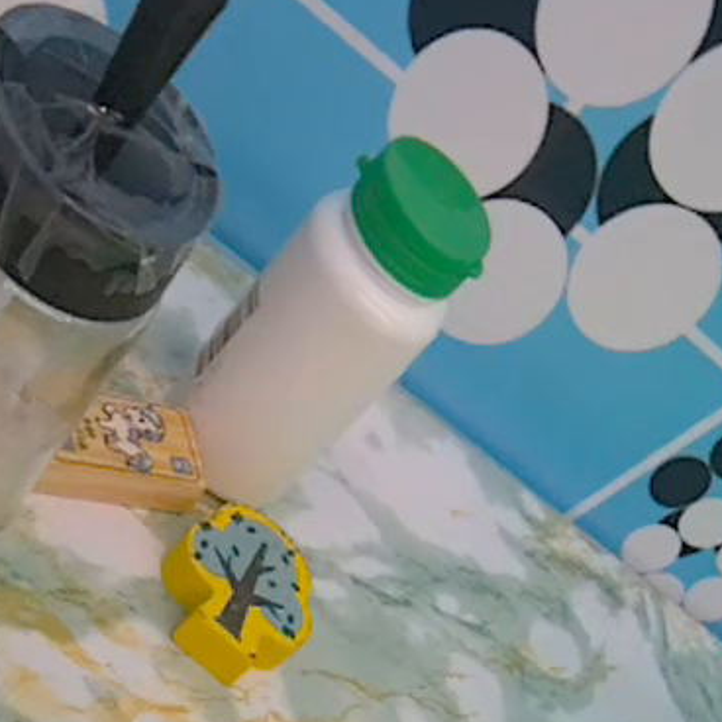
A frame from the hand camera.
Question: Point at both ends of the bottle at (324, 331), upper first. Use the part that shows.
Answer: (452, 162) and (208, 484)

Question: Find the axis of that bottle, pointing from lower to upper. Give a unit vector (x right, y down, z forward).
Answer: (0.60, -0.67, -0.44)

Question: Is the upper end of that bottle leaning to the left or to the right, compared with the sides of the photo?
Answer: right

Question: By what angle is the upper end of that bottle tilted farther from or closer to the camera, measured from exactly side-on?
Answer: closer by 27°

